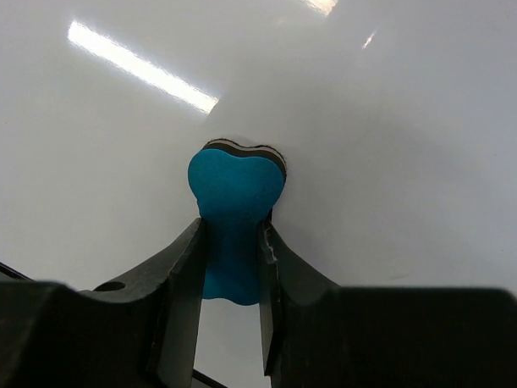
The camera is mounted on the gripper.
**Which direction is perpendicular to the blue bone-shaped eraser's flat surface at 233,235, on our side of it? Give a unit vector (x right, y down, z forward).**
x=-0.01, y=0.41, z=-0.91

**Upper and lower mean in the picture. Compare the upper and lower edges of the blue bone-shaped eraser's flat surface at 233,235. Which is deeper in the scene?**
lower

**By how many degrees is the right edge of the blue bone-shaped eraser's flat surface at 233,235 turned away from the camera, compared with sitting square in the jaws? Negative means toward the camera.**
-2

